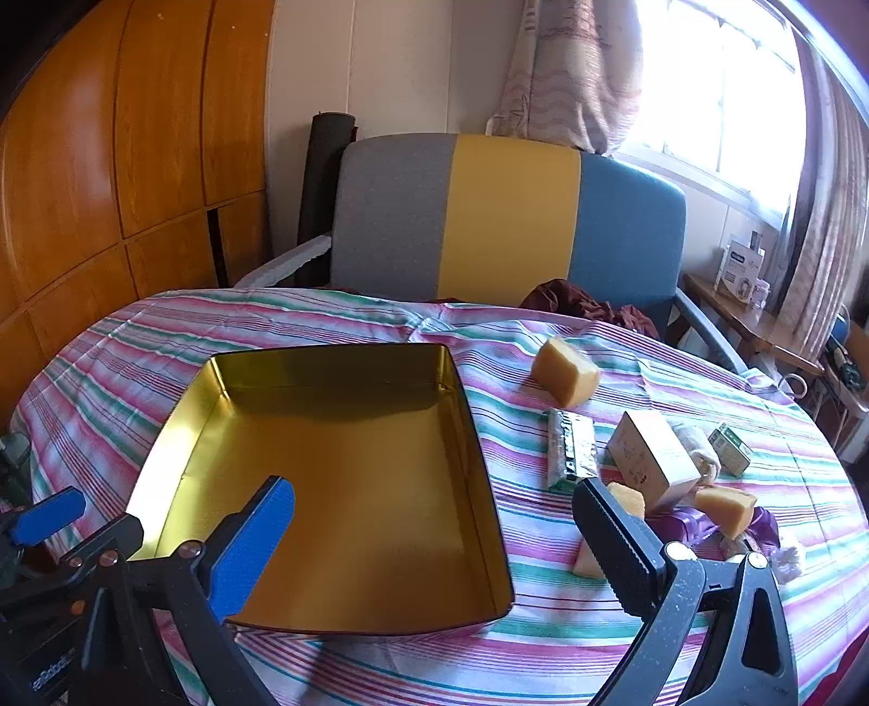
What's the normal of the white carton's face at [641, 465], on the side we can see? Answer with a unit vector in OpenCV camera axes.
x=-0.99, y=-0.06, z=-0.15
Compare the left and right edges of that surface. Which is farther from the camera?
the left edge
